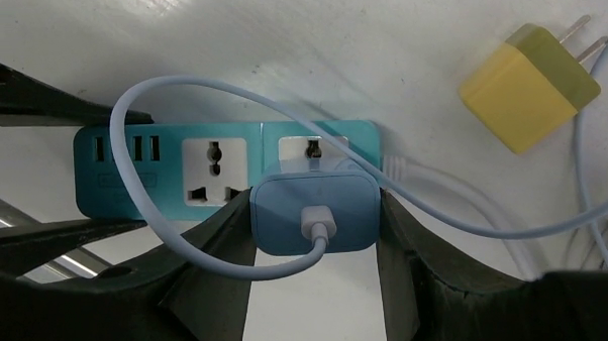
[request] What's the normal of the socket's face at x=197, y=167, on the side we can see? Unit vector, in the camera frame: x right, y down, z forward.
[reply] [-0.20, 0.15, -0.97]
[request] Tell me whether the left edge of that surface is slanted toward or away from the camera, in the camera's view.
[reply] Away
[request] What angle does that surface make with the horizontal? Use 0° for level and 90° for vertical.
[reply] 16°
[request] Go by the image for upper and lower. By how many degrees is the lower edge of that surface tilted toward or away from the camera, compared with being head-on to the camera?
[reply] 9° away
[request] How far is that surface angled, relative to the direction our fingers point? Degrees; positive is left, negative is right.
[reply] 10
